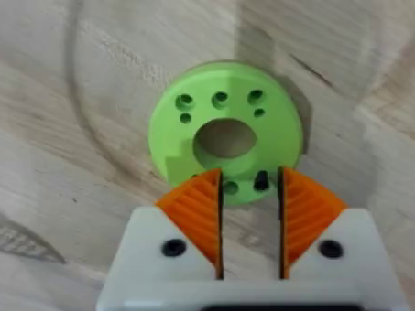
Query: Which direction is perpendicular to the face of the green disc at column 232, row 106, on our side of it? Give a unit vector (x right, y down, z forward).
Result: (-0.09, 0.50, -0.86)
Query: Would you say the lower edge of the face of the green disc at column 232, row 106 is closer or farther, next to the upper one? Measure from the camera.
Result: Farther.
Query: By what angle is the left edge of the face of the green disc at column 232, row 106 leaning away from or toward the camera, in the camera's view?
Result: Away by 2 degrees.
